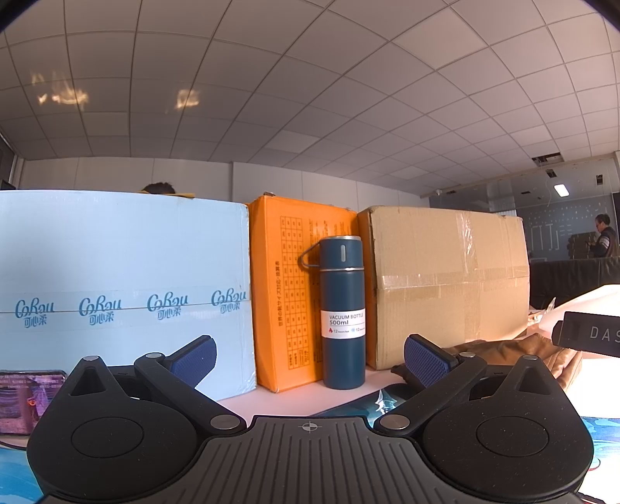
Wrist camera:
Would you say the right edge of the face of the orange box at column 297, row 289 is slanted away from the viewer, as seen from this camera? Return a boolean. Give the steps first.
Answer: Normal (right, down, forward): [0.62, -0.12, -0.78]
Result: true
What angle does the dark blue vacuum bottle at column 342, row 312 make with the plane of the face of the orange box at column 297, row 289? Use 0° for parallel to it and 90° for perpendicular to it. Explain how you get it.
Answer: Ends: upper column 341, row 236; lower column 342, row 389
Axis, lower to upper (right, down, forward): [-0.02, -1.00, 0.08]
Other normal: [0.62, -0.12, -0.78]
Result: 3 degrees
